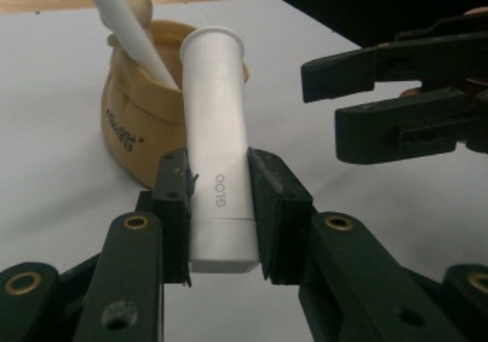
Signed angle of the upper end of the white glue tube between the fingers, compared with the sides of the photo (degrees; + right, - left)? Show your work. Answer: Ends: upper <210, 27>; lower <226, 273>
Result: -4
